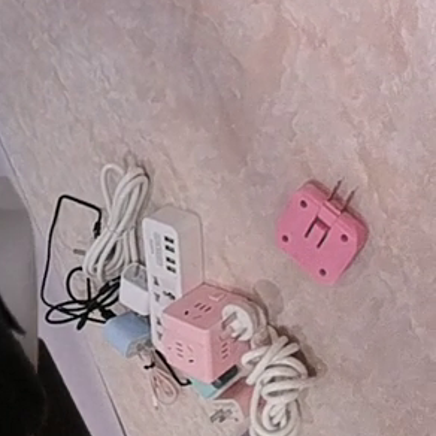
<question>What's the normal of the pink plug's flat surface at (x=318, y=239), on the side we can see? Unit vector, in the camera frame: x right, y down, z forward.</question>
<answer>(-0.63, 0.37, -0.68)</answer>
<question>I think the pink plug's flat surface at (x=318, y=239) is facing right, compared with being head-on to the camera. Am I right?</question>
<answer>Nope.</answer>
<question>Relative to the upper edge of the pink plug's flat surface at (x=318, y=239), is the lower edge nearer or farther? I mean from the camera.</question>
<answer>Farther.</answer>
